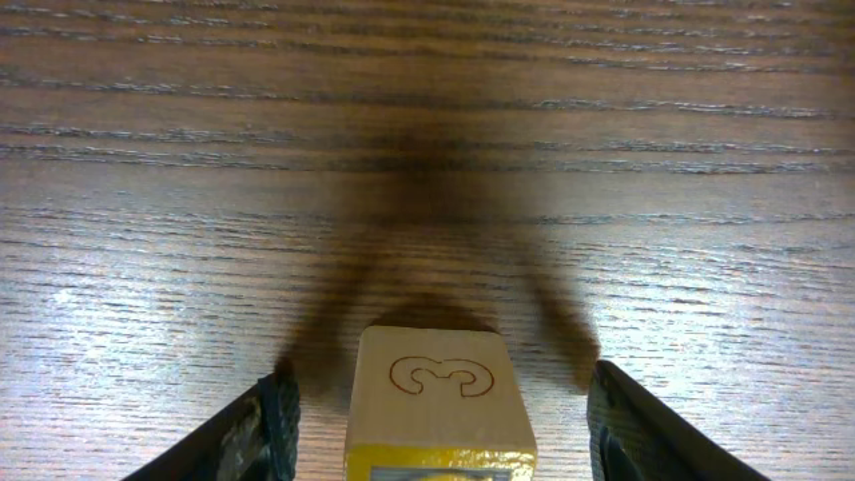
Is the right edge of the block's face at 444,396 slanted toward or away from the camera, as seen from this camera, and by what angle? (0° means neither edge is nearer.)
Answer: 9° away
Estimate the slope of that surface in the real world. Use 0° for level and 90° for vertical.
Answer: 89°
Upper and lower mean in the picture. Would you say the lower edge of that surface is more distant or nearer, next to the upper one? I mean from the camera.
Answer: Nearer
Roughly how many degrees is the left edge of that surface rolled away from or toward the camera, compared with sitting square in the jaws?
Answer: 5° toward
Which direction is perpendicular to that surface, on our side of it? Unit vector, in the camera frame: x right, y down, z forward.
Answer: x=0.10, y=-0.90, z=-0.42
